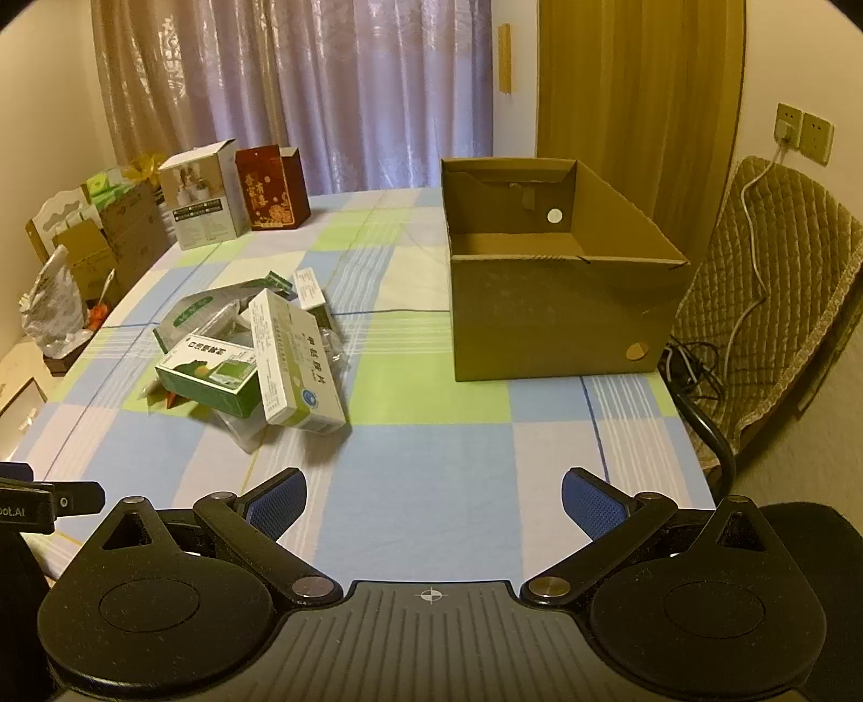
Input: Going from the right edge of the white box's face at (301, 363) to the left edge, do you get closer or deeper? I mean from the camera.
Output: Closer.
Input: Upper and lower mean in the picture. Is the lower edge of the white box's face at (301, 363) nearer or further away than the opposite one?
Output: Nearer.
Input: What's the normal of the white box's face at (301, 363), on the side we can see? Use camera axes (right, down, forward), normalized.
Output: (0.81, -0.52, -0.26)
